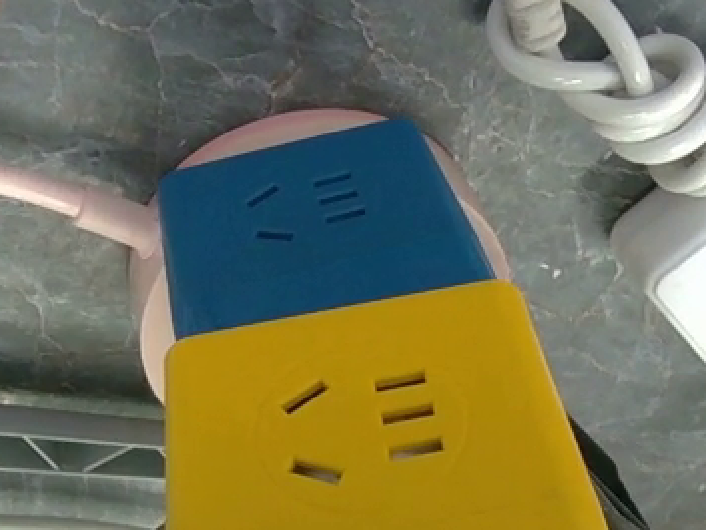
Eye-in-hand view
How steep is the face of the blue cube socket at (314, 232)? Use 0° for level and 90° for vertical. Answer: 88 deg
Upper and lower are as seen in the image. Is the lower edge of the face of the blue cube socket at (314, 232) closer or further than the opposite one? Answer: Closer
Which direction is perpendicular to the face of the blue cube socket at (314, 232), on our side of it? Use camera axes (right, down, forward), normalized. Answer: [-0.11, -0.73, -0.67]
